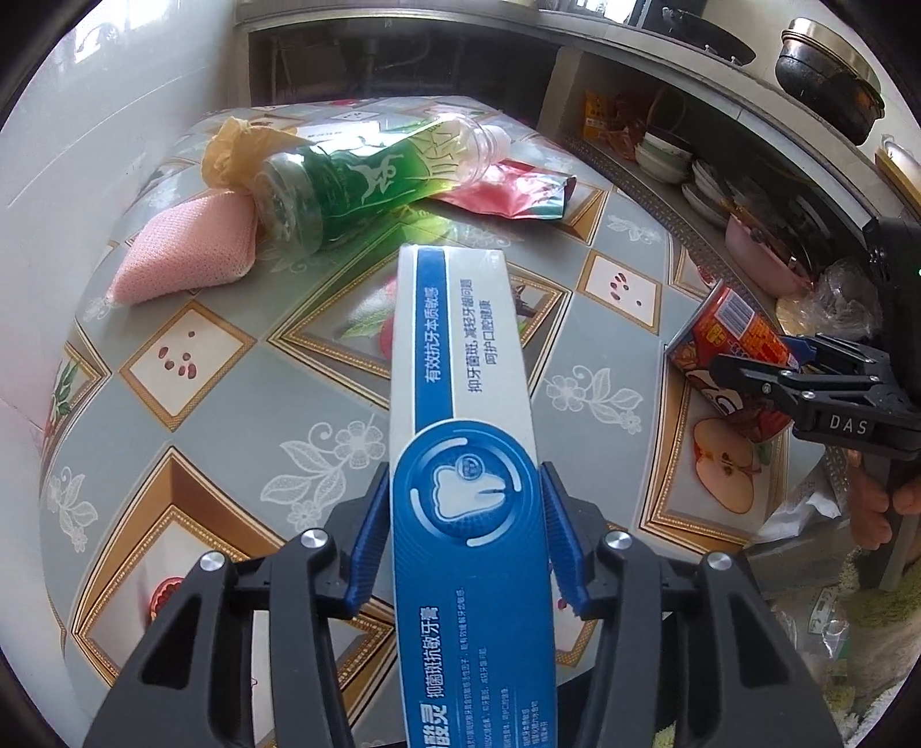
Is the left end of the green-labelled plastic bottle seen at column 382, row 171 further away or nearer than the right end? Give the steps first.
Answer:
Ends: left column 262, row 224; right column 508, row 137
Axis, right to left (right, down, forward): [-0.65, 0.58, -0.49]
Result: nearer
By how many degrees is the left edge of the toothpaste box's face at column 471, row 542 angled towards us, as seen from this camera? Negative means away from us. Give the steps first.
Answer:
Normal (right, down, forward): [0.08, -0.53, -0.84]
Result: 6
